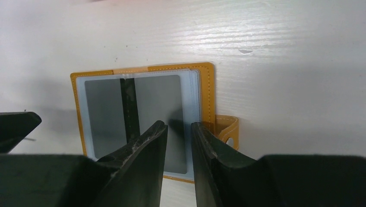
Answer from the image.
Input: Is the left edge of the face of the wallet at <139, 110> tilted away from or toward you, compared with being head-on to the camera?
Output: away from me
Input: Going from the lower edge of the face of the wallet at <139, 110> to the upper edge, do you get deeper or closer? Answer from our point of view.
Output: closer
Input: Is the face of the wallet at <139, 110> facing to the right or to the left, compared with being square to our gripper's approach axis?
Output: to the left
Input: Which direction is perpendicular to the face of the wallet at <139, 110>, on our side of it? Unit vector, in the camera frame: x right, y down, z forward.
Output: x=-0.41, y=0.17, z=-0.90
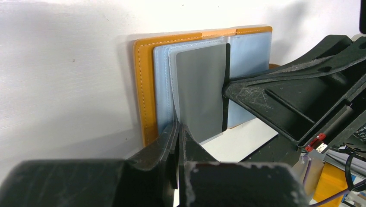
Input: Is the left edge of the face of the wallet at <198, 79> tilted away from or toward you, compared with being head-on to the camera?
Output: toward me
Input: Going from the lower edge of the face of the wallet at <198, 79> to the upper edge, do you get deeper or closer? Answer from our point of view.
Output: closer
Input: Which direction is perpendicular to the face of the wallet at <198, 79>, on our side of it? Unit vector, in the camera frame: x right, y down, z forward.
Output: x=0.59, y=0.29, z=-0.75
